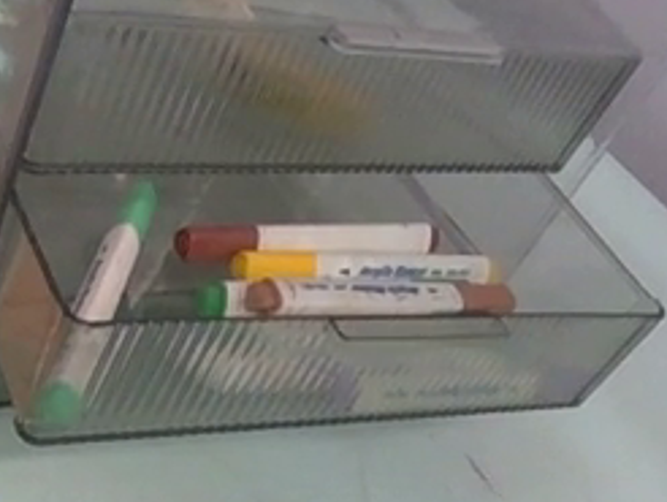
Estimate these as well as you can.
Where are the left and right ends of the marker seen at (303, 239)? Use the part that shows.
(174, 241) and (437, 238)
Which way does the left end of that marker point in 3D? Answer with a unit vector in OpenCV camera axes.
[-0.88, 0.00, -0.48]
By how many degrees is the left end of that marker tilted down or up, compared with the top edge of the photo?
down by 1°
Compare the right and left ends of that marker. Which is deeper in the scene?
right
